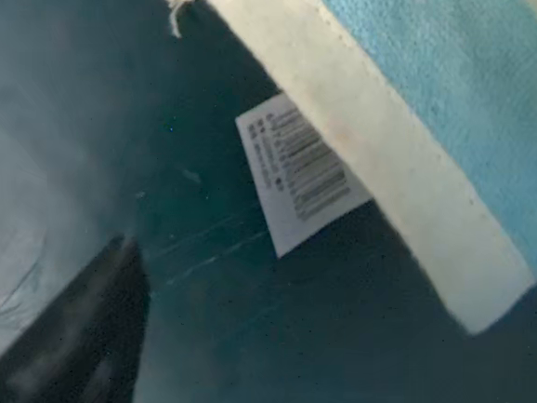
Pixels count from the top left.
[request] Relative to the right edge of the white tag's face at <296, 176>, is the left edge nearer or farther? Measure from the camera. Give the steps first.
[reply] Normal (right, down, forward): x=0.14, y=0.30, z=-0.94
Result: Nearer.
